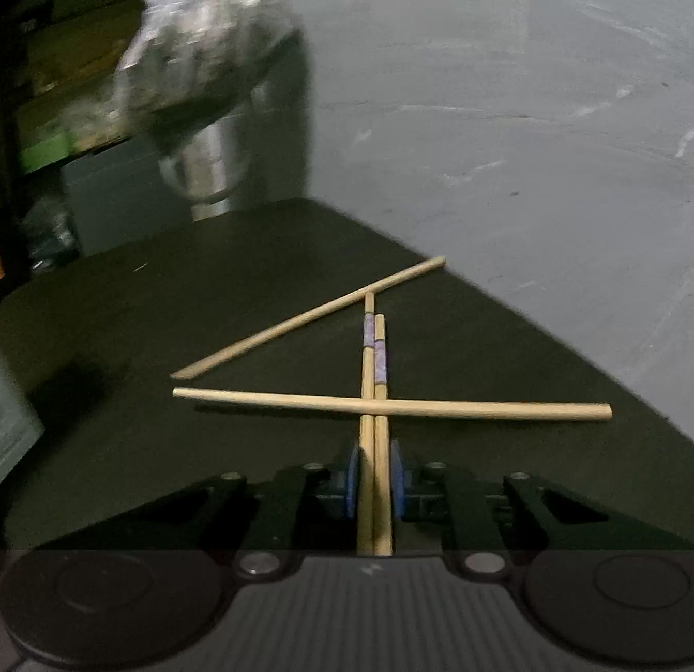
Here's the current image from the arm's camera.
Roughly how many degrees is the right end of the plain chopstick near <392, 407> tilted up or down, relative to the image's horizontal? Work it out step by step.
Ends: right <612, 412>; left <173, 392>
Result: 3 degrees down

